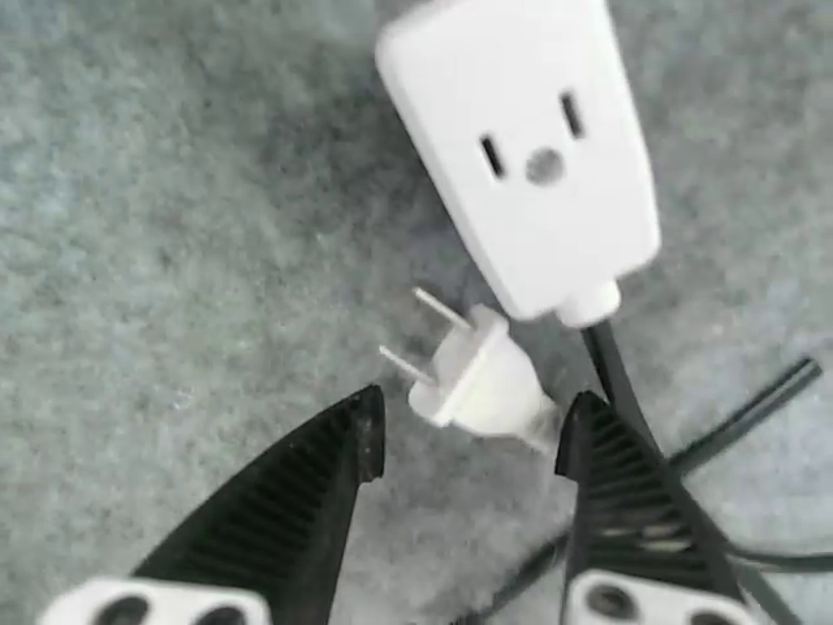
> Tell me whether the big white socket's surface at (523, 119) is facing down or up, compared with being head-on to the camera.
Down.
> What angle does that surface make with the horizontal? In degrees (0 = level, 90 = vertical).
3 deg.
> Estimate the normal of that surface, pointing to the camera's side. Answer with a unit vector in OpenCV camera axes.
(0.01, 0.47, -0.88)
